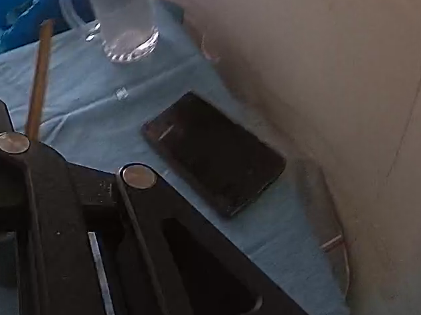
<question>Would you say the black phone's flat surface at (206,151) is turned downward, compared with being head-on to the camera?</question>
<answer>No</answer>
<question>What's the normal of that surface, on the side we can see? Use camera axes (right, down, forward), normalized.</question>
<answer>(-0.11, -0.60, -0.79)</answer>
